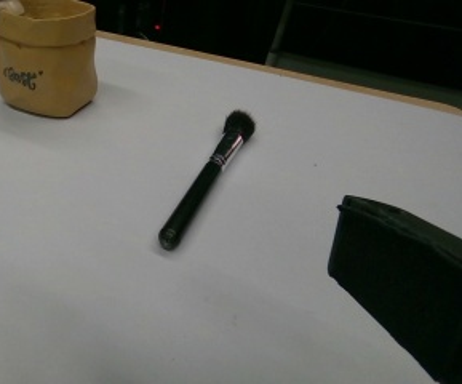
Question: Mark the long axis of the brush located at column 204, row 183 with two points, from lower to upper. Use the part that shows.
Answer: column 161, row 247 and column 249, row 115

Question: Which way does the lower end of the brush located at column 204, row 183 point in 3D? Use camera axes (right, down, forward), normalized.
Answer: [-0.28, 0.53, -0.80]

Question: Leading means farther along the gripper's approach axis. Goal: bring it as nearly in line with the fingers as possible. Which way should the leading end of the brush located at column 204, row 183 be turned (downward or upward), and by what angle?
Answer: turn it 20° down

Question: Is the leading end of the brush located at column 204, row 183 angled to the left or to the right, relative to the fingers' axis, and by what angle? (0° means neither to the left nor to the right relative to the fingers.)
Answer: 31° right

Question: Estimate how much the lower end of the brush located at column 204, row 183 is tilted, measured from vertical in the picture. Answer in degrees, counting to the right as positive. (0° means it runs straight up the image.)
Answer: -34

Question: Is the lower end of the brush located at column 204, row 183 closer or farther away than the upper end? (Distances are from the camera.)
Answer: closer

